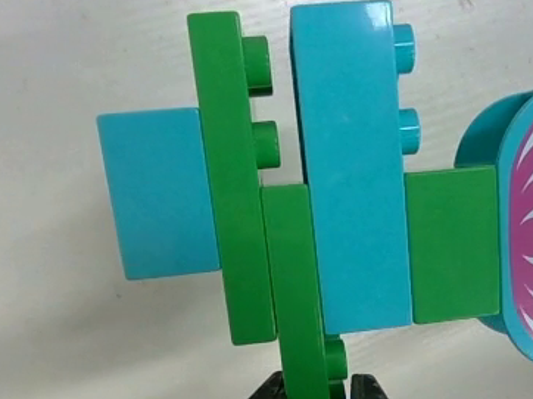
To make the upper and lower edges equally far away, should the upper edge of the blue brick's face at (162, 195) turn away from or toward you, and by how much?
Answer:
Turn it away from me by 2 degrees.
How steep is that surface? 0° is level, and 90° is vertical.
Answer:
11 degrees.
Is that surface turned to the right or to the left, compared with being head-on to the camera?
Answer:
Left.
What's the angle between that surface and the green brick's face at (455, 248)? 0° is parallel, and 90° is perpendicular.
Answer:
1 degree.
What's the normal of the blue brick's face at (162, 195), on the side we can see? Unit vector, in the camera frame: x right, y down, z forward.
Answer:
(-0.07, 0.04, -1.00)
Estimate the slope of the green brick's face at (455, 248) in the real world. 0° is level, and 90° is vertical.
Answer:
10 degrees.
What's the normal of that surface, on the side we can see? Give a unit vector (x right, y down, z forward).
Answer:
(-0.06, 0.04, -1.00)
